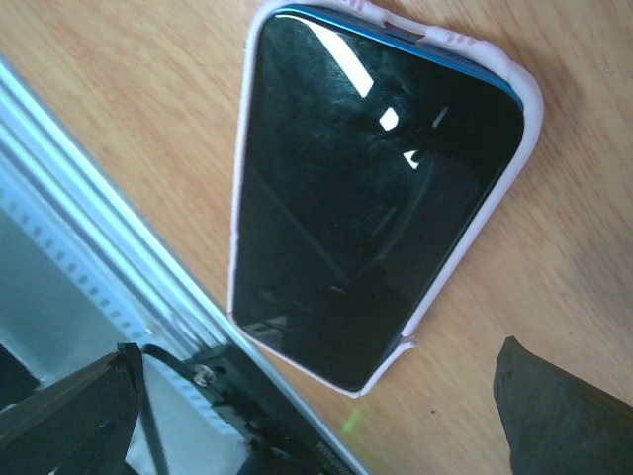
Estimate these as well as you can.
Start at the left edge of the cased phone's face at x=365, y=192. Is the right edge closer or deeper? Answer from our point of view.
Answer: closer
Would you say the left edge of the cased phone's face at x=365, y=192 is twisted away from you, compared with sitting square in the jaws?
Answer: yes
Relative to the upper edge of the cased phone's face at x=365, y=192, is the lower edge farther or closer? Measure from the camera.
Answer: farther
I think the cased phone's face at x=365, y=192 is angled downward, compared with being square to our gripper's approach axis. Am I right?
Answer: yes
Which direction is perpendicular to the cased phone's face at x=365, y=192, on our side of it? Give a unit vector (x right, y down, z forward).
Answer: x=-0.45, y=0.56, z=-0.70
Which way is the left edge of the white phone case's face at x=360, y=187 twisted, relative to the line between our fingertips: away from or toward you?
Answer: away from me
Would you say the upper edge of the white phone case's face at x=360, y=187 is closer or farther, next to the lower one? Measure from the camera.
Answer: closer
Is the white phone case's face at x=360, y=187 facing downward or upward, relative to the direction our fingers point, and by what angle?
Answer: 12 deg downward
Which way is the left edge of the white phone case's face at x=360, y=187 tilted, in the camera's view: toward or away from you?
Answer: away from me
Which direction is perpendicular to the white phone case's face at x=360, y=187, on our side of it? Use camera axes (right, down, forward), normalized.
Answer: x=-0.45, y=0.56, z=-0.70
